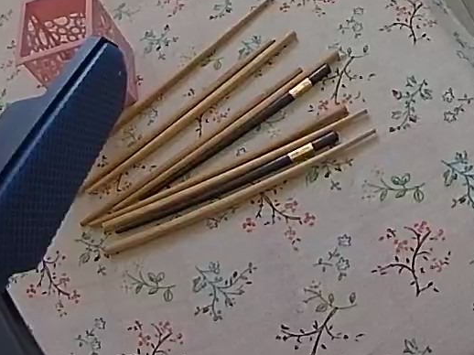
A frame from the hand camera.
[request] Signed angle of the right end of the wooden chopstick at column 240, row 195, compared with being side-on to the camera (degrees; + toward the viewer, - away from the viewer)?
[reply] 7
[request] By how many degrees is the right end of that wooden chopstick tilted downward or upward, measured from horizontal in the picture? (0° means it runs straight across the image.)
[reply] Up by 23°.
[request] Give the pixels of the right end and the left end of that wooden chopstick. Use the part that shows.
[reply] column 375, row 130 and column 102, row 248
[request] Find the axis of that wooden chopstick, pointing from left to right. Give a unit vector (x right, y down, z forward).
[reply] [0.90, -0.43, -0.10]
